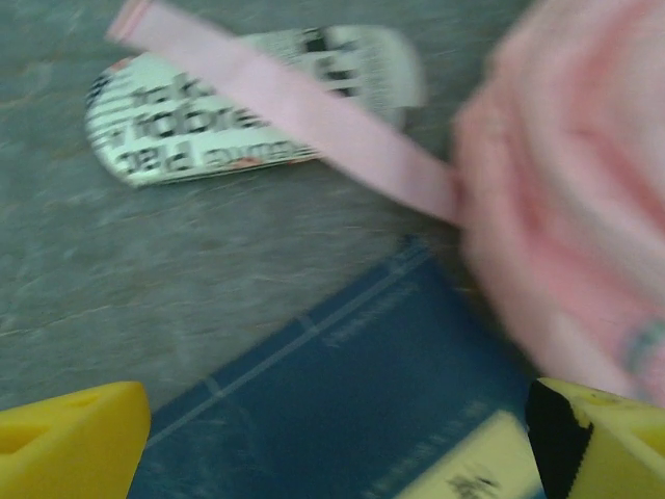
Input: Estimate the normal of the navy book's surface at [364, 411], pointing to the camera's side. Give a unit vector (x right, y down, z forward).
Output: [0.07, -0.30, -0.95]
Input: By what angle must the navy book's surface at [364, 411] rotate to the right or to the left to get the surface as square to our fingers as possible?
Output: turn it to the left by 7 degrees
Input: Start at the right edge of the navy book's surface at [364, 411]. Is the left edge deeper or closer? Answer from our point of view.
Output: closer
